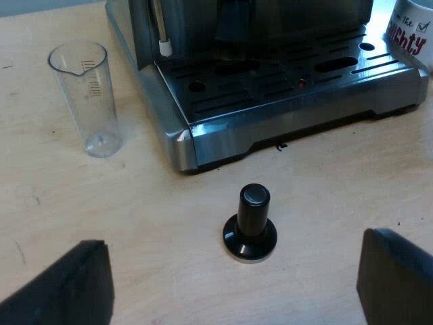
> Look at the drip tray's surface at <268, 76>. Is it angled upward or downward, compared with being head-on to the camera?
up
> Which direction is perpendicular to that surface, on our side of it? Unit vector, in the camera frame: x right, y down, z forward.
(0.02, -0.69, -0.73)
